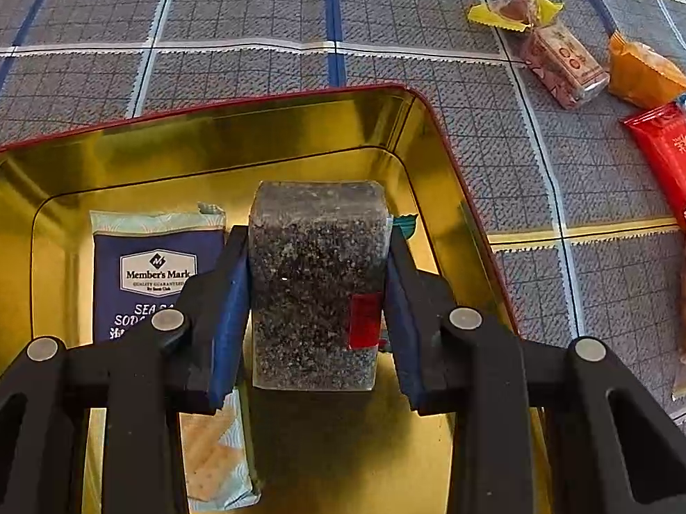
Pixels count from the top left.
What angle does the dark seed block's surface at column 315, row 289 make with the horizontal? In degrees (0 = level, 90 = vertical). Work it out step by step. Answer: Normal (right, down, forward): x=0.04, y=0.50, z=-0.86
Up: x=0.10, y=-0.27, z=-0.96
Result: 46 degrees
